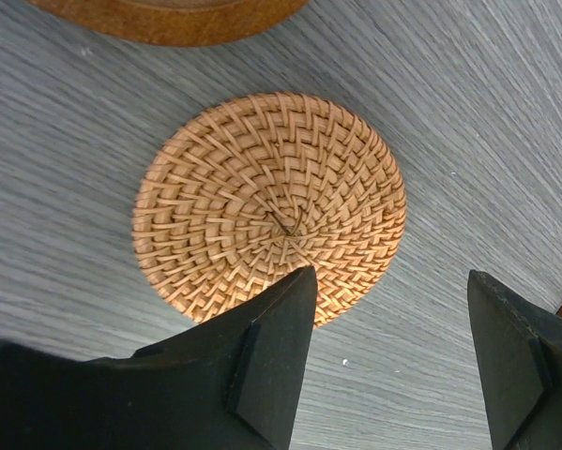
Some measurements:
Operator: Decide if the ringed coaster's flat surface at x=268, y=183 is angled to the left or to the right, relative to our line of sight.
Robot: right
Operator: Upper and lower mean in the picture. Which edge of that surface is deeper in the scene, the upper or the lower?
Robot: lower
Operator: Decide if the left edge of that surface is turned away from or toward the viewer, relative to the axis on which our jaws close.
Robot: toward
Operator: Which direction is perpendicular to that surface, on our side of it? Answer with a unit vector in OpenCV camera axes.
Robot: x=0.21, y=0.42, z=-0.88
